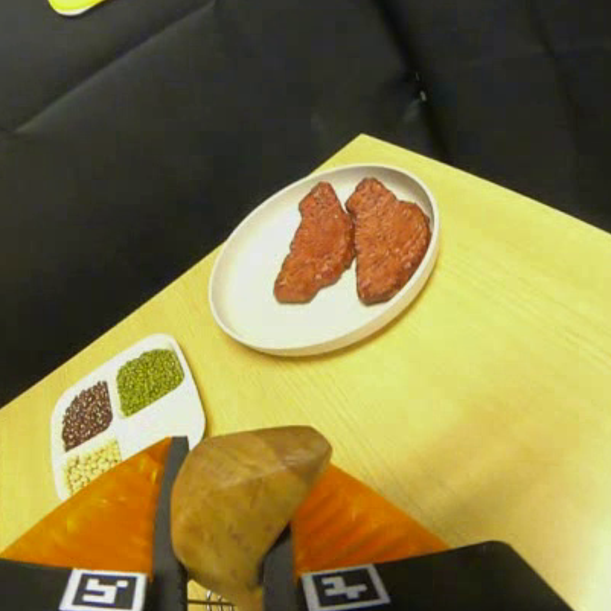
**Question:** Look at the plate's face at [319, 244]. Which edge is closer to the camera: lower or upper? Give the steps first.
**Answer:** Normal (right, down, forward): x=-0.55, y=-0.50, z=-0.66
Result: Lower

